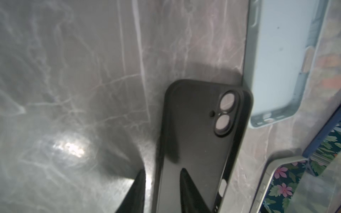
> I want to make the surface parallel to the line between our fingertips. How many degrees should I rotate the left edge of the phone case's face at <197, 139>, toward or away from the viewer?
turn it 17° away from the viewer
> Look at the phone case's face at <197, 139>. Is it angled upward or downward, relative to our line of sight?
down
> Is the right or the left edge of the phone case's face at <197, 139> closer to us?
left
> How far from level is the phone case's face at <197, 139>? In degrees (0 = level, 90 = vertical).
0°
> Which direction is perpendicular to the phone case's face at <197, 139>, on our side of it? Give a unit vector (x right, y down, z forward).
[0.35, 0.28, -0.90]
